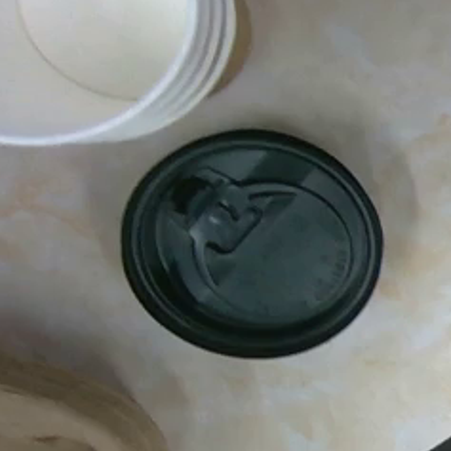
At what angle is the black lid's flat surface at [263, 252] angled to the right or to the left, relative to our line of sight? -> left by 8 deg
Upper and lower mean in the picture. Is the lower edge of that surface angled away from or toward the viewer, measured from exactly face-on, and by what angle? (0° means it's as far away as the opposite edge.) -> away by 12 deg
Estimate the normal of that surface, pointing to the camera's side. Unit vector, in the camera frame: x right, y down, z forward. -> x=-0.18, y=0.18, z=-0.97
